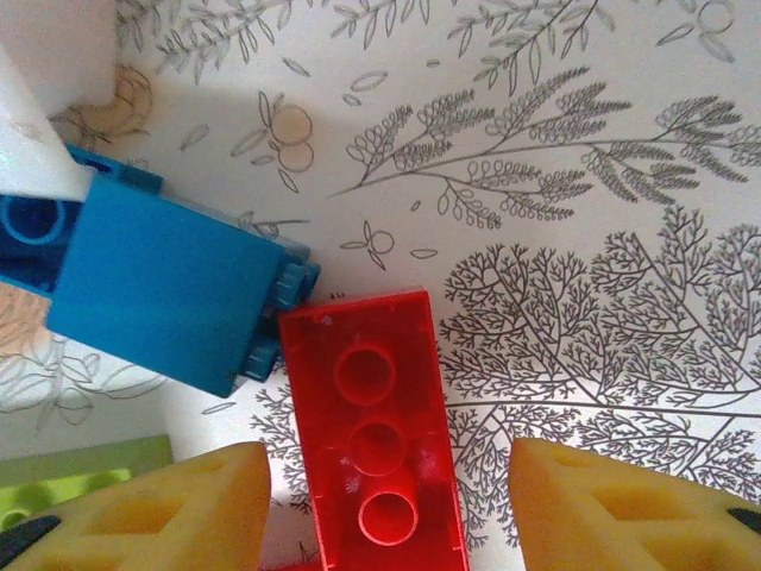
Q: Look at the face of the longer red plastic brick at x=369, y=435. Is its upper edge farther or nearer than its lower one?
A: nearer
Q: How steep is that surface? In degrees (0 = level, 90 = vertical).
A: 1°
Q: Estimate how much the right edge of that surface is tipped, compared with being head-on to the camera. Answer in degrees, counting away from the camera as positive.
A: -4
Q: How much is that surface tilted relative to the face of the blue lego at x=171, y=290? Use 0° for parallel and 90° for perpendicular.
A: 1°
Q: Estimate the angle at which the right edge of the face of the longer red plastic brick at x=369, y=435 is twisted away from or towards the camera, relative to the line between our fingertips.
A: towards by 2°
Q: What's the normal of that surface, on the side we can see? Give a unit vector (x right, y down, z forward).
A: x=-0.03, y=0.09, z=-1.00
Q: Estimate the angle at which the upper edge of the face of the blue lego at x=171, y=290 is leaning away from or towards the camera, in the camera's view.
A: towards by 6°
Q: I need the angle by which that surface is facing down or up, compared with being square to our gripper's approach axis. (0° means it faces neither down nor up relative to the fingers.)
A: up by 20°
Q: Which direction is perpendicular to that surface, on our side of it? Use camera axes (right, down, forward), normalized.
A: x=-0.01, y=0.09, z=-1.00
